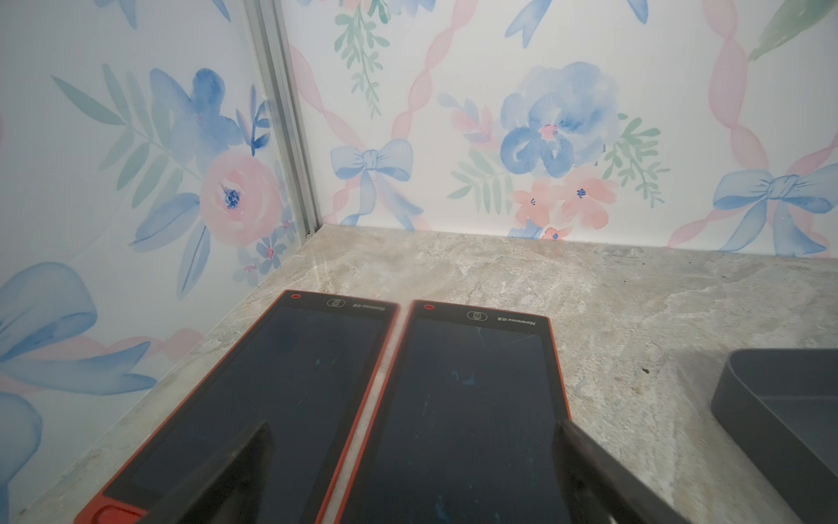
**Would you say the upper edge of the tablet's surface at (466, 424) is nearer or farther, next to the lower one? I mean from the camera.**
Farther.

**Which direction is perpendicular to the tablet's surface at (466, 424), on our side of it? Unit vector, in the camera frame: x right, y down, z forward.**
[-0.03, -0.86, -0.51]

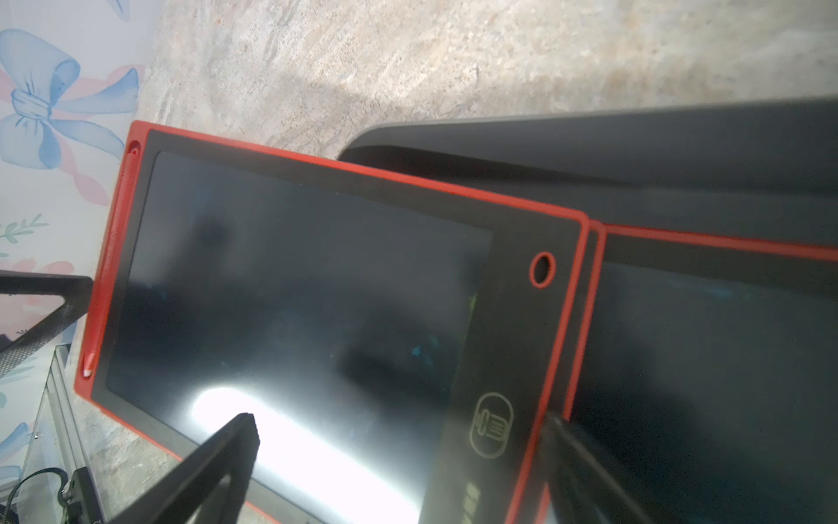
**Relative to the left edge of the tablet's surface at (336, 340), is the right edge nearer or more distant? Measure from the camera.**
Nearer.

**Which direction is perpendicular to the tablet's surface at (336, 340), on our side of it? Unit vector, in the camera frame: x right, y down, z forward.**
[-0.26, -0.08, -0.96]

